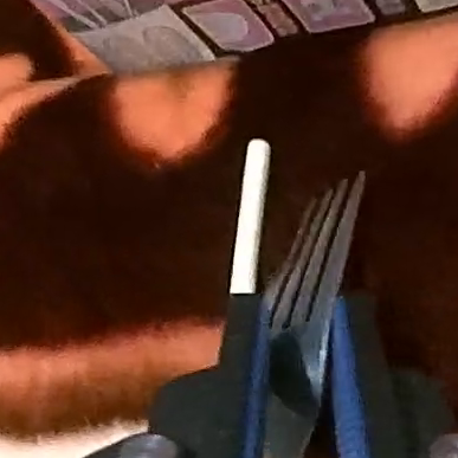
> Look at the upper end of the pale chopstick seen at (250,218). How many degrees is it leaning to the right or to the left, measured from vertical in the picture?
Right by 7°
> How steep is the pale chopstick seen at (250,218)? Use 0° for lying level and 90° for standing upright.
2°
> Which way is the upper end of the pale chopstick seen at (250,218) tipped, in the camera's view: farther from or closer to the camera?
Farther
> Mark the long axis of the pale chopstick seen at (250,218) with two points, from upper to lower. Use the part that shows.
(259,140) and (241,296)
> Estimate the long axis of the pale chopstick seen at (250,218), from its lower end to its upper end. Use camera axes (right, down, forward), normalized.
x=0.12, y=-0.88, z=0.45
